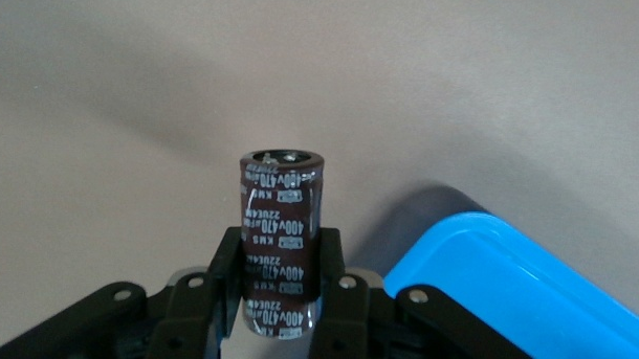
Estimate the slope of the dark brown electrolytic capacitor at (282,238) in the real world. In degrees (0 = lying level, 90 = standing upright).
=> 8°.
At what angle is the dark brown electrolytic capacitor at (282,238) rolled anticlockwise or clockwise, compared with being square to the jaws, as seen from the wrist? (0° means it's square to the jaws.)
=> Clockwise by 2°.
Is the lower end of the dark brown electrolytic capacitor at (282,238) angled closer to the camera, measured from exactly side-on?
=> No.
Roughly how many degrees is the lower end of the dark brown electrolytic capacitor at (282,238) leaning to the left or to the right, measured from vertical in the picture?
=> 0°.
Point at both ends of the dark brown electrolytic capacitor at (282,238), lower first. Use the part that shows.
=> (281,338) and (282,149)
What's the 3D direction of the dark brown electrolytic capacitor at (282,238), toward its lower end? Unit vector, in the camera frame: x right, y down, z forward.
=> x=-0.02, y=0.96, z=0.28
